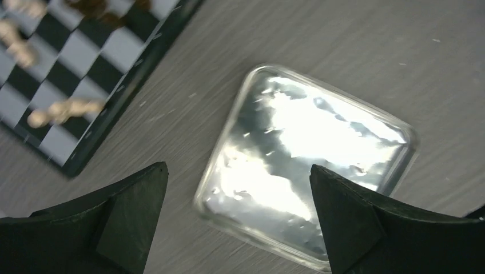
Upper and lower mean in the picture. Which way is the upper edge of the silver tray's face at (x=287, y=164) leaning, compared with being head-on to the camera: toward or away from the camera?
Toward.
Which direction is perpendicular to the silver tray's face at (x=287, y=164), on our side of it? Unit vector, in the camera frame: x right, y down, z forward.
x=-0.08, y=0.20, z=-0.98
